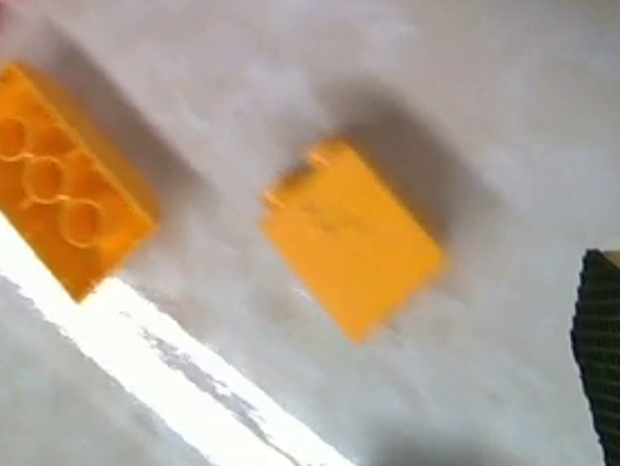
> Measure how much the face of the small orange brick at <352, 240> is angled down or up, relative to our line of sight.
down by 10°
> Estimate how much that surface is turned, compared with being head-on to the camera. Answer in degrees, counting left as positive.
6
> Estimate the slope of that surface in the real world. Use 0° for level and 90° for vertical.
1°
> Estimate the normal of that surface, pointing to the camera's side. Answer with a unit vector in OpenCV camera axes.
[-0.15, 0.17, -0.97]
